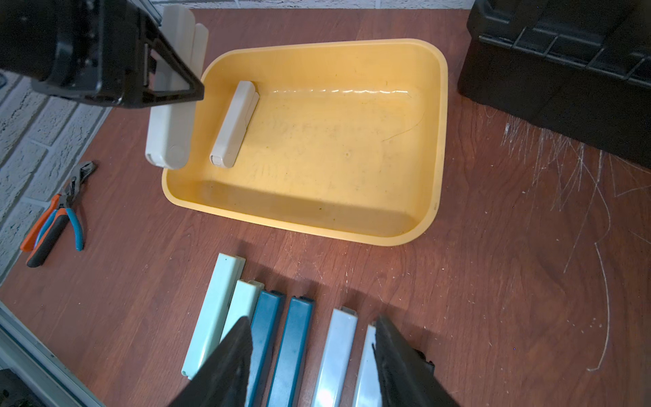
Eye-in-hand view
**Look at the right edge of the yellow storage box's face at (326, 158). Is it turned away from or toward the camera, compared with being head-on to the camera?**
toward the camera

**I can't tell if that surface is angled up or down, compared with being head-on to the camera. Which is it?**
up

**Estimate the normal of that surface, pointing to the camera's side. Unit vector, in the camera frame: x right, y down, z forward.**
x=-0.19, y=-0.31, z=-0.93

